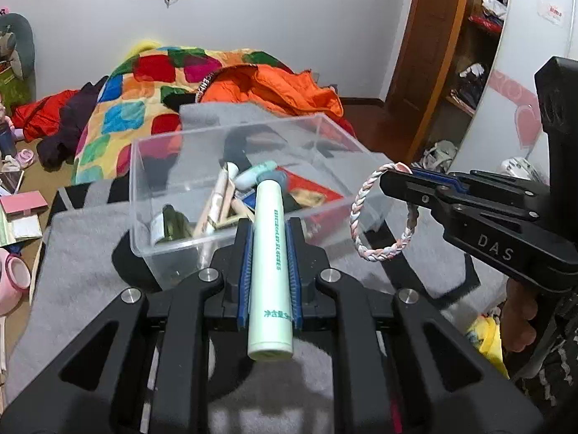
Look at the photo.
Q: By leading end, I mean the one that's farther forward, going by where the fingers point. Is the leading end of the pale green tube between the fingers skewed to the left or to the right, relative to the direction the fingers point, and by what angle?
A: Left by 1°.
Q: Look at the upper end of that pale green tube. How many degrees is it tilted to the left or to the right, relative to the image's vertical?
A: Left by 1°.
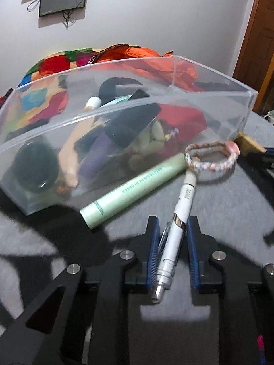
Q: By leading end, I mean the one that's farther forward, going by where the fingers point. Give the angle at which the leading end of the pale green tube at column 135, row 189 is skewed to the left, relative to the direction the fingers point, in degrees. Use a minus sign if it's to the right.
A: -48
